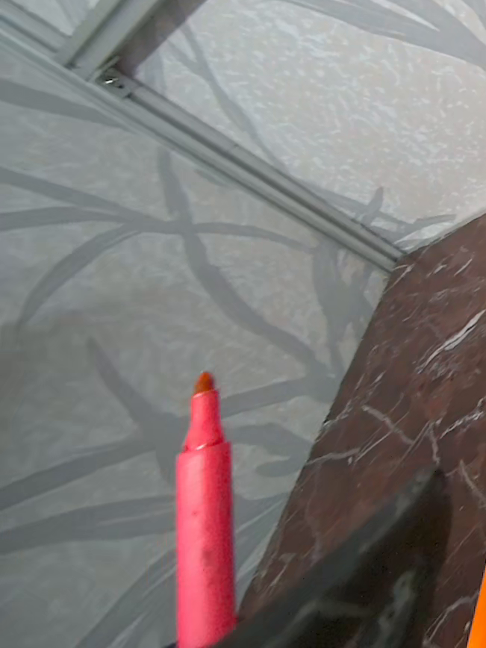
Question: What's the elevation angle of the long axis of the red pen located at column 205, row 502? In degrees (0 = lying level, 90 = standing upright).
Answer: 32°

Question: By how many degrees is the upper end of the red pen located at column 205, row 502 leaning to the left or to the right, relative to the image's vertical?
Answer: 1° to the left

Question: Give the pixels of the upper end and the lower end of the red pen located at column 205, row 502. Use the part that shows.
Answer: column 203, row 372 and column 207, row 647

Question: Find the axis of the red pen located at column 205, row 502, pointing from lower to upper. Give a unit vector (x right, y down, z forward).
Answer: [-0.08, -0.99, 0.14]

